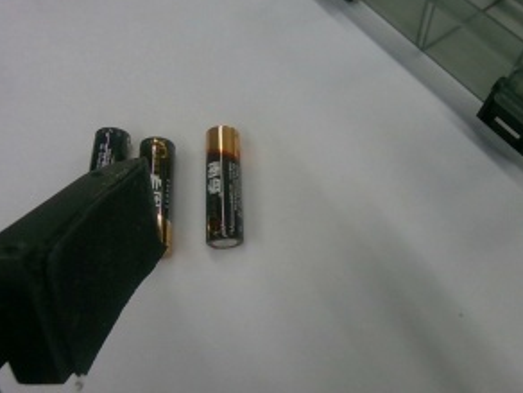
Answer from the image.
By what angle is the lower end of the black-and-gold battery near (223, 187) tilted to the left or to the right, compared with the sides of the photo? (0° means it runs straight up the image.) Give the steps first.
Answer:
Ends: lower (224, 248); upper (221, 126)
Result: 2 degrees right.
